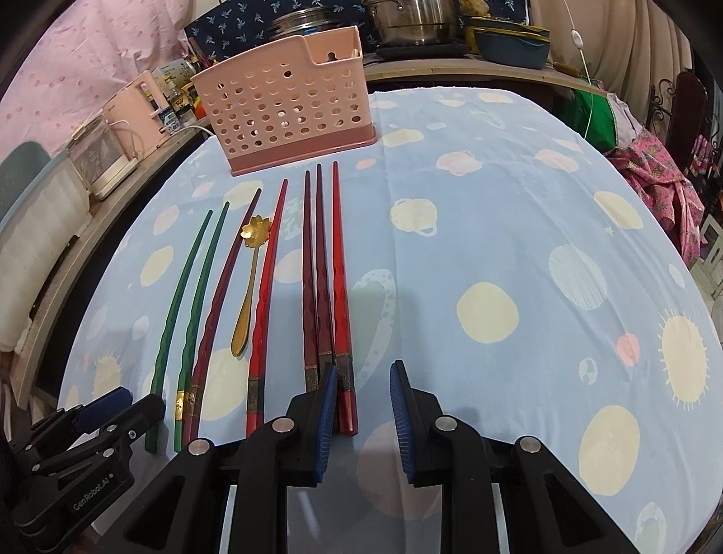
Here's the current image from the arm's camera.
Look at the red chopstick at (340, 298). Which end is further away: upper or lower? the upper end
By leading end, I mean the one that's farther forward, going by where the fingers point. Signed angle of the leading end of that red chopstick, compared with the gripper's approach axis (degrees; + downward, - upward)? -39
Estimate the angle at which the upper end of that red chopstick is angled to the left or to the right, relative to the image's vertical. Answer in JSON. {"direction": "left", "degrees": 3}
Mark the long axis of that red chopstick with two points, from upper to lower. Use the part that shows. (334, 161) and (350, 435)
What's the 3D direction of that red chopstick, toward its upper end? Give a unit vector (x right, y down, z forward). (-0.09, -0.75, 0.65)
